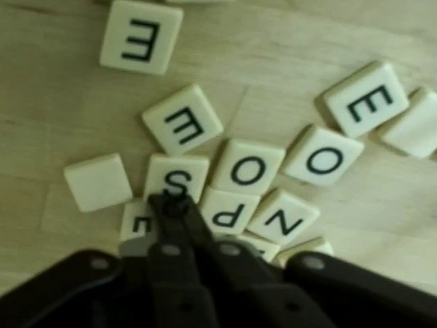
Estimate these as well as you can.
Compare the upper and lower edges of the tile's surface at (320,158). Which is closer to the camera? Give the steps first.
Normal (right, down, forward): x=0.22, y=0.58, z=-0.78
Result: The upper edge

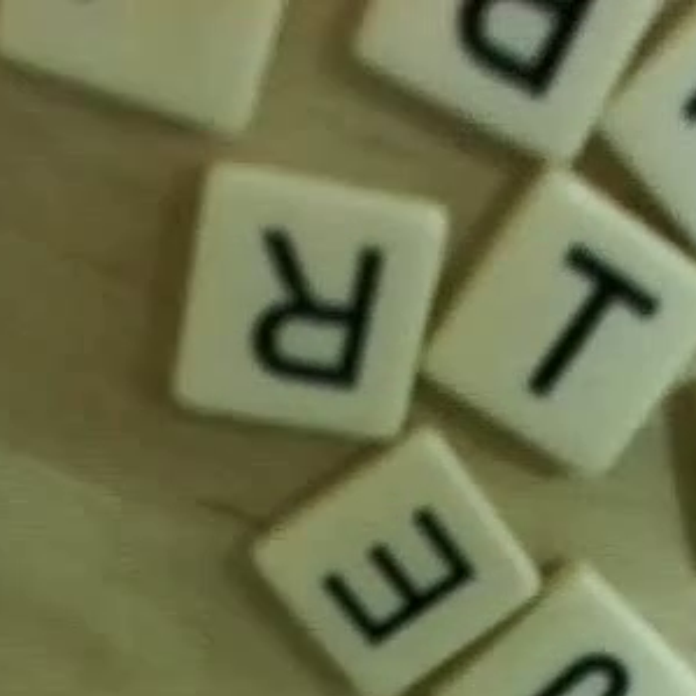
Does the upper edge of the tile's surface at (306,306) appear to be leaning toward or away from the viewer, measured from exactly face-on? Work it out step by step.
Normal (right, down, forward): x=0.13, y=0.28, z=-0.95
Result: Toward the viewer

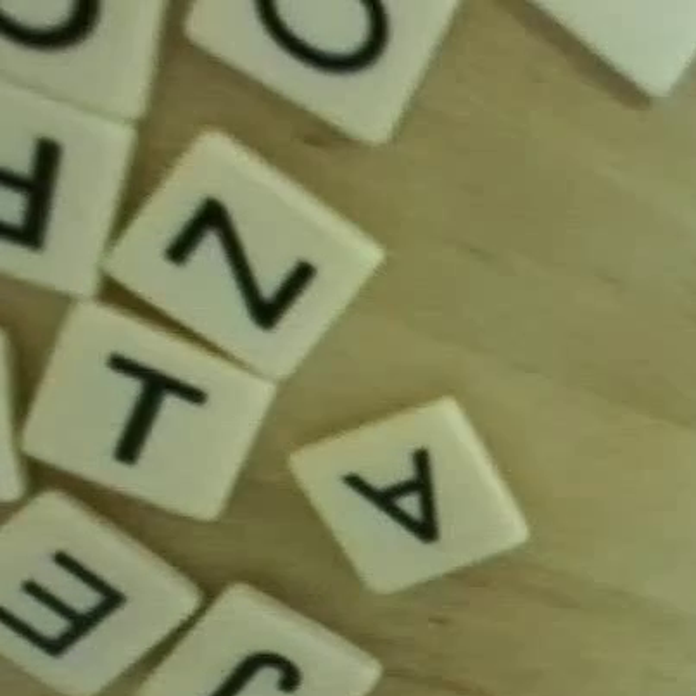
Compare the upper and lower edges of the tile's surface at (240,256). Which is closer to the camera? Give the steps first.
Normal (right, down, forward): x=-0.25, y=0.23, z=-0.94
Result: The upper edge

